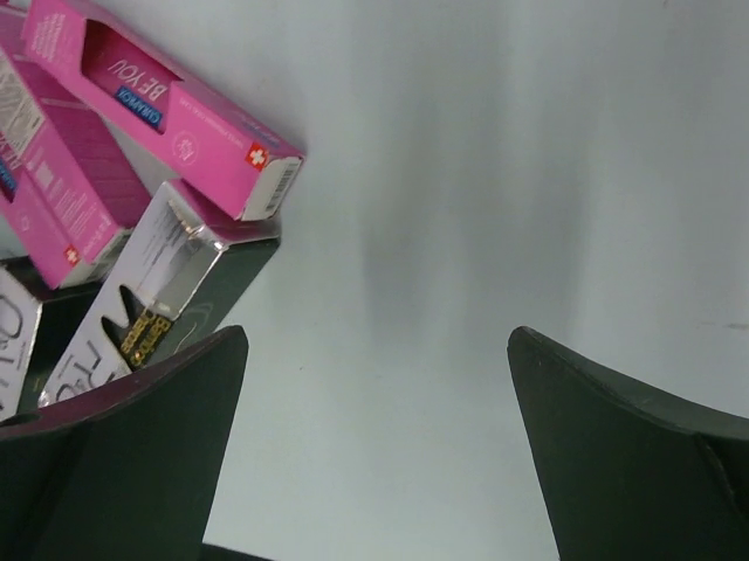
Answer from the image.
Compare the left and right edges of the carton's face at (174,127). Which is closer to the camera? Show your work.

Normal (right, down, forward): (-0.35, 0.17, -0.92)
Result: the right edge

